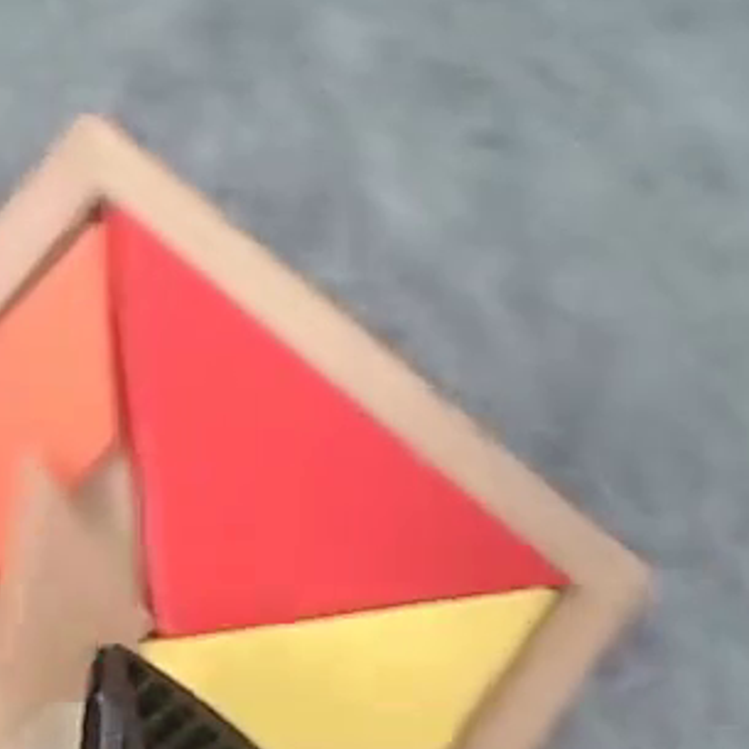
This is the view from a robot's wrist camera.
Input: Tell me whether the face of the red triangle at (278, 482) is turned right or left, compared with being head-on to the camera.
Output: Right
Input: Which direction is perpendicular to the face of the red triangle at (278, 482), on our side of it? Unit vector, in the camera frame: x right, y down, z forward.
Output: (0.41, -0.17, -0.89)
